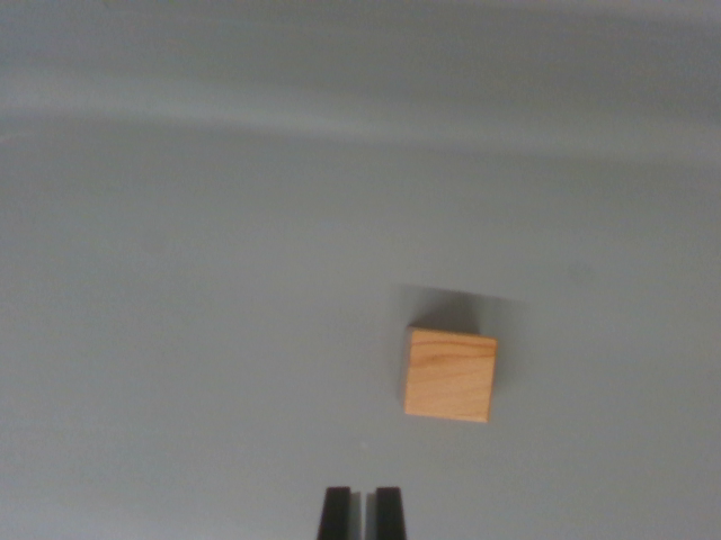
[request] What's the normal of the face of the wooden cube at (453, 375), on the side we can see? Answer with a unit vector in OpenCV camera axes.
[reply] [0.02, -0.05, -1.00]
